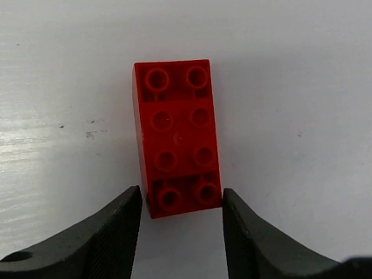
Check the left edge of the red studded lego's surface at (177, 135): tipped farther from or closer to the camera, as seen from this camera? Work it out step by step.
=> Normal (right, down, forward): (0.22, 0.01, -0.98)
Result: Closer.
